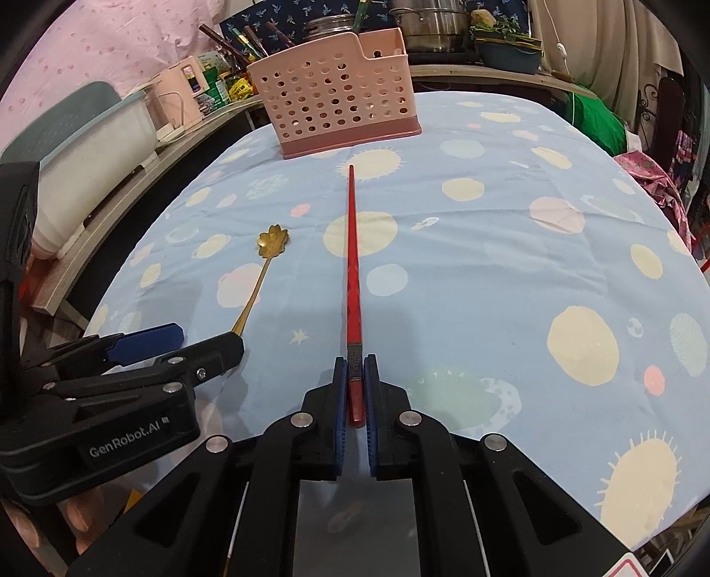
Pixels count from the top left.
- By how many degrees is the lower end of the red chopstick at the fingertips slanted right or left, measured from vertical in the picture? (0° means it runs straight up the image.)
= right by 1 degree
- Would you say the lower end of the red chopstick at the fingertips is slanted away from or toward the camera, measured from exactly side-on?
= toward
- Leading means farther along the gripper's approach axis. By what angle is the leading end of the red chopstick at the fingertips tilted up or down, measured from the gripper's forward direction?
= up by 36 degrees
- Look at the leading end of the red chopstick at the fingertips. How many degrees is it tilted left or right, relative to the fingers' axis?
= left by 2 degrees
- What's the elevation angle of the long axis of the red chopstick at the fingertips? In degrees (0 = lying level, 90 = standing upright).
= 1 degree
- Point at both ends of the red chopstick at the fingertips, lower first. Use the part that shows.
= (356, 427) and (351, 164)
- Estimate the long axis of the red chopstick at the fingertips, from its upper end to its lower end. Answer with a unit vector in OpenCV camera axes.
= [0.02, 0.75, -0.66]
